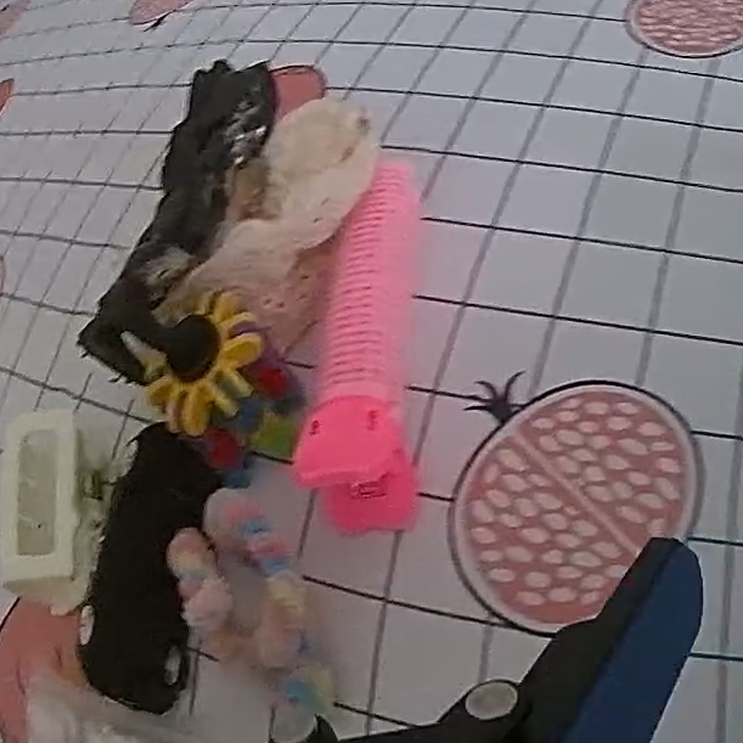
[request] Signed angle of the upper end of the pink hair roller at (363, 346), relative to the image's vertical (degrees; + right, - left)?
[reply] 6
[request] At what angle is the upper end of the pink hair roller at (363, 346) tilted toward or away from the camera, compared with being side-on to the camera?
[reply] away by 34°
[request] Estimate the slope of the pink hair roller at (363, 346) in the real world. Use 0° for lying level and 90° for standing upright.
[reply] 0°
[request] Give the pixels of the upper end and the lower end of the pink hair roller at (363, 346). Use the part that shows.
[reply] (394, 161) and (355, 533)
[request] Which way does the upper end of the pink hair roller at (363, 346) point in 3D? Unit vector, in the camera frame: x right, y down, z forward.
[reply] (0.08, -0.86, 0.51)
